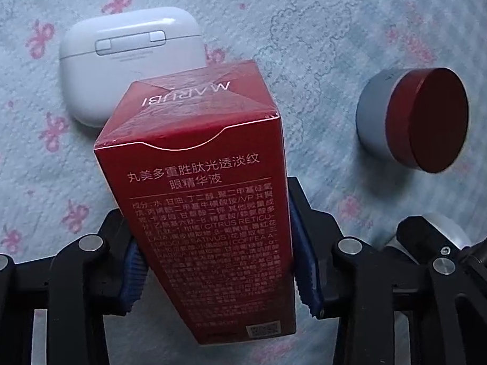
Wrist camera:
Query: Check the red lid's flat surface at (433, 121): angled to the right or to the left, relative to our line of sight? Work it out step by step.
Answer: Normal (right, down, forward): (0.24, 0.31, -0.92)
Result: right
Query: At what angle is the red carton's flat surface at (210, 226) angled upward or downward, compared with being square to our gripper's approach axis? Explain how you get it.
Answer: Normal (right, down, forward): (0.10, 0.57, -0.81)
Fingers: (-0.07, -0.50, 0.87)
Result: down by 5°
